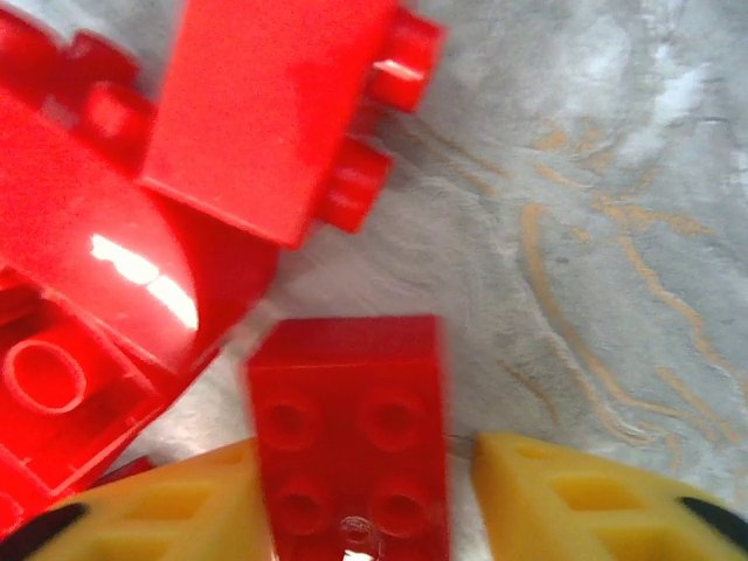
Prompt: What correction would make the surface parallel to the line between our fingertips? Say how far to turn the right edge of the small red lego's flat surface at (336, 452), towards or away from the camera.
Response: Turn it away from the camera by 7°.

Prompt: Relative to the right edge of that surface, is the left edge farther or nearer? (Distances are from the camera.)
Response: Farther.

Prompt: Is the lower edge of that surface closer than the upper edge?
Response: No.

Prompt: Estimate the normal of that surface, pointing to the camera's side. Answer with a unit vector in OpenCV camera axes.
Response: [-0.13, 0.28, -0.95]

